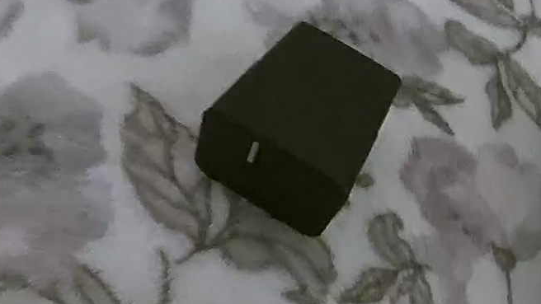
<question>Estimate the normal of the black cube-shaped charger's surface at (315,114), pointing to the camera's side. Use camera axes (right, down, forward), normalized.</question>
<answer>x=0.21, y=-0.58, z=-0.78</answer>
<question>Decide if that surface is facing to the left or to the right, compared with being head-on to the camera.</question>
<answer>To the right.</answer>
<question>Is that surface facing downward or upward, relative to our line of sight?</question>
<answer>Upward.</answer>
